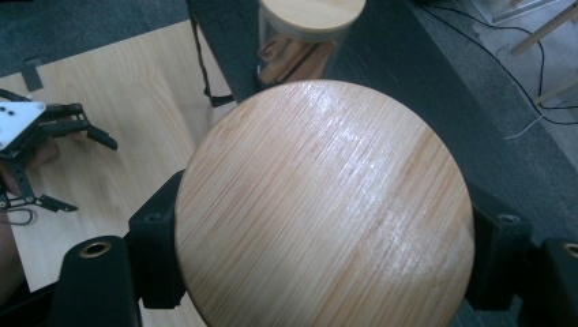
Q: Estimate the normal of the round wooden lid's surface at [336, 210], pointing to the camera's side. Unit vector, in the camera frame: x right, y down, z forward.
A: (0.06, -0.28, -0.96)
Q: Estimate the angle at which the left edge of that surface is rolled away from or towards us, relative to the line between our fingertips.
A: Towards by 3 degrees
